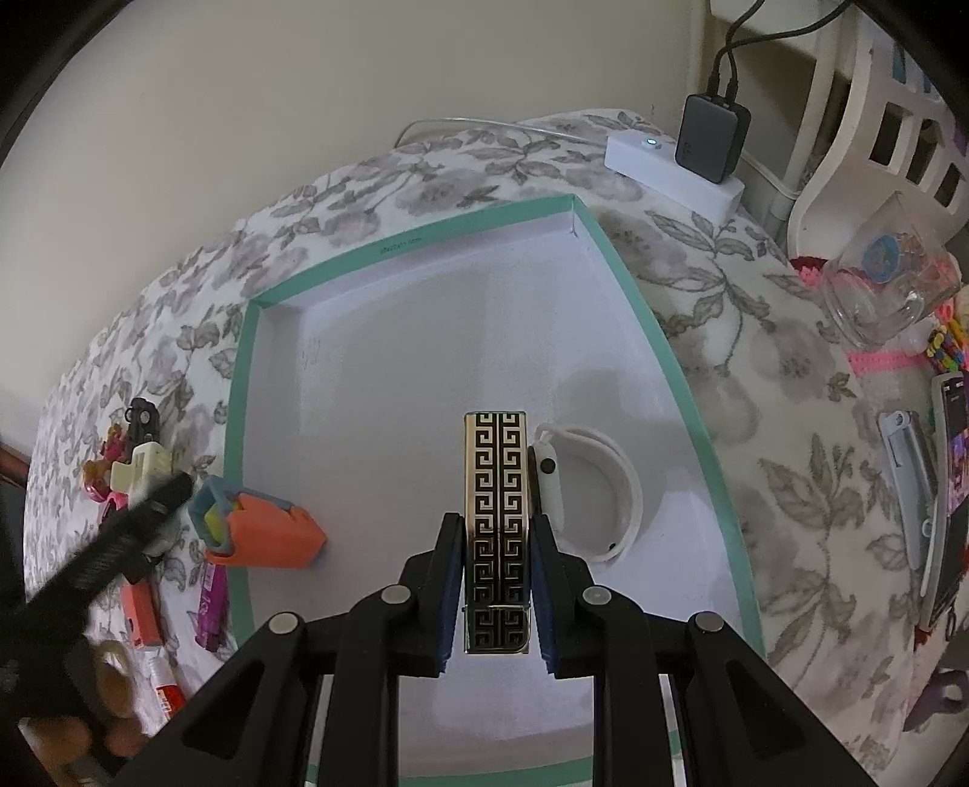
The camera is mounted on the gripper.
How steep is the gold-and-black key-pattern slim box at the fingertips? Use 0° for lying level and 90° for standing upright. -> 6°.
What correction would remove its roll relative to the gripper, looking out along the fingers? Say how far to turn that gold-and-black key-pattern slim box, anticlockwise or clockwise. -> 0°.
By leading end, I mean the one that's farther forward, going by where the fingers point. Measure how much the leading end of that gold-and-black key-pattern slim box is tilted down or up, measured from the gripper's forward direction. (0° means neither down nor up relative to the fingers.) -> 60° up.
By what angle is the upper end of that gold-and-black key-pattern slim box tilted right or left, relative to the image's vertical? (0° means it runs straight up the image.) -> 0°.
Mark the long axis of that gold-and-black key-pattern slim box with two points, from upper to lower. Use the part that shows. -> (x=495, y=410) and (x=497, y=654)
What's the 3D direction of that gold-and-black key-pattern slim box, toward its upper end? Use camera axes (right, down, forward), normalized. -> (0.00, -0.94, 0.35)
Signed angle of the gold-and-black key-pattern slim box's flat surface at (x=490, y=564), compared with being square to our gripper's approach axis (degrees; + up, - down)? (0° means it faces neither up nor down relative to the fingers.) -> 30
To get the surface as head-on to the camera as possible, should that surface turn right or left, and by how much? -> Turn it 2° right.
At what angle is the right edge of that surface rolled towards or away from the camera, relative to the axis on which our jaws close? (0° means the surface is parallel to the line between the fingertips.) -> 2° towards the camera.
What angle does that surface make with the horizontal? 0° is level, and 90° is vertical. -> 9°.
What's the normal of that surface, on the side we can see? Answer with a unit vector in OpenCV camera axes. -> (-0.05, -0.34, -0.94)
